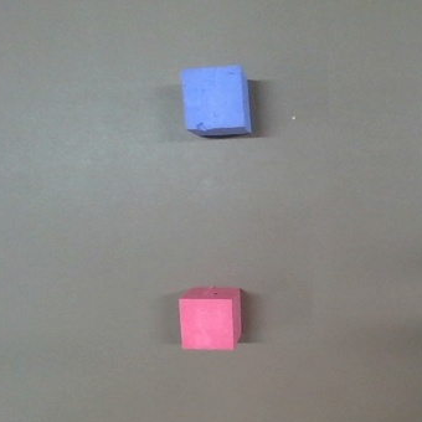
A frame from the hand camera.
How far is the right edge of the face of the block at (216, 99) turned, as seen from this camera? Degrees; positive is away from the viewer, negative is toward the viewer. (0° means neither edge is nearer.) -10
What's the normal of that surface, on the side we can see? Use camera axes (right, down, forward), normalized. (-0.18, 0.11, -0.98)
